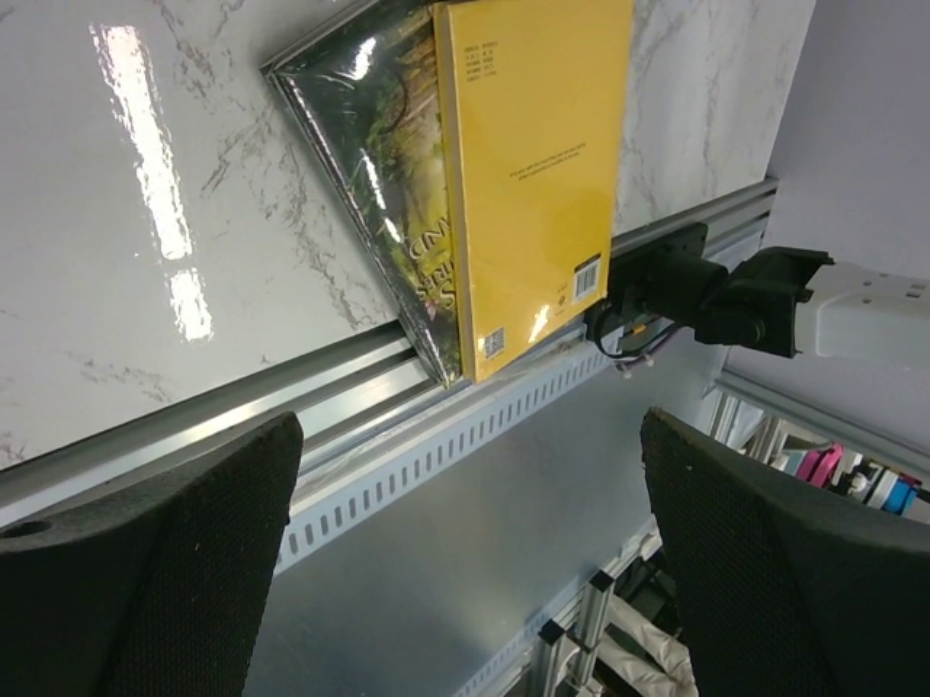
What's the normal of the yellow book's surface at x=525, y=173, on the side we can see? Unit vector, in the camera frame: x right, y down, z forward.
x=0.69, y=0.39, z=-0.61
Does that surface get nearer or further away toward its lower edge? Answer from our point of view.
further away
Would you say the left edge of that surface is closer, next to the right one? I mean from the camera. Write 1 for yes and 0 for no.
1
